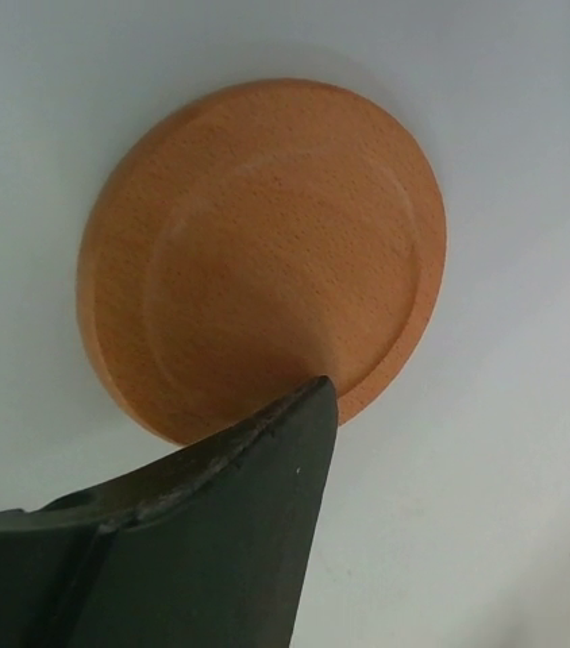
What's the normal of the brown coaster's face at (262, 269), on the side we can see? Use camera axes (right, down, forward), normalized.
[0.45, 0.36, -0.82]
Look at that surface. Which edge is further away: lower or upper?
lower
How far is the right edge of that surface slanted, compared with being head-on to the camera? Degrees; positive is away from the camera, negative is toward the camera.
26
